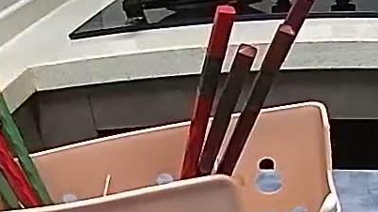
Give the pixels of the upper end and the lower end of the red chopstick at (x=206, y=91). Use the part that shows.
(x=227, y=4) and (x=187, y=179)
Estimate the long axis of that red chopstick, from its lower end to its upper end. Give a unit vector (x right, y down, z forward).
[0.15, -0.83, -0.53]
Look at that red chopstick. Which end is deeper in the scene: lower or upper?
Lower.
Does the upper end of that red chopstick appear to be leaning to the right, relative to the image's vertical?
Yes.
